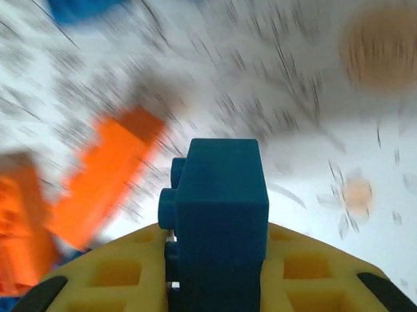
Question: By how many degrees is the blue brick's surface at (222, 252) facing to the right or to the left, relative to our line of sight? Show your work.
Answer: Normal (right, down, forward): x=-0.04, y=0.34, z=-0.94
Result: 1° to the left.

